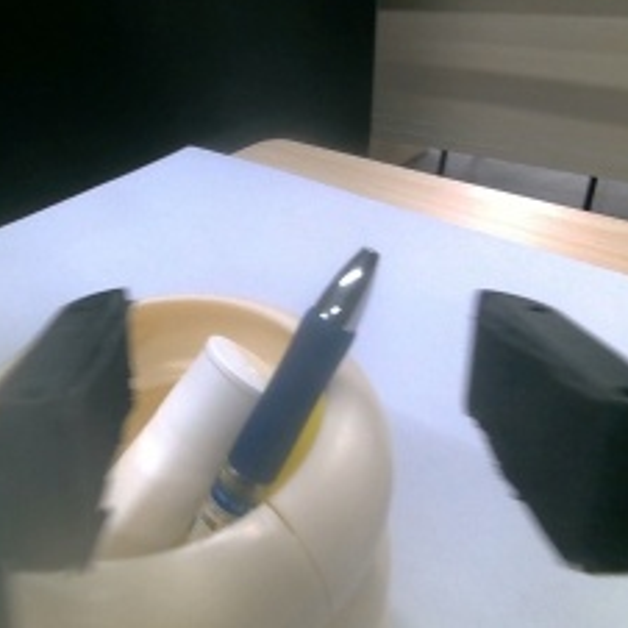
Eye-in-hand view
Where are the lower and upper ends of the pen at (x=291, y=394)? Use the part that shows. (x=205, y=545) and (x=372, y=250)
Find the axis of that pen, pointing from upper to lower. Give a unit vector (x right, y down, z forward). (-0.47, 0.85, 0.25)
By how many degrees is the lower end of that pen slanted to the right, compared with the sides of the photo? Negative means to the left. -29
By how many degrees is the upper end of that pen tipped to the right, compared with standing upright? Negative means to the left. 34
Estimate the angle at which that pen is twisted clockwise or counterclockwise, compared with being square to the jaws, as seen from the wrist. CW by 26°.
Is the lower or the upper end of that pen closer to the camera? Upper.
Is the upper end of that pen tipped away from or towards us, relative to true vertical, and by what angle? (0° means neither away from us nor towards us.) Away by 16°.
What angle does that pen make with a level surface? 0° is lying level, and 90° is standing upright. 53°.
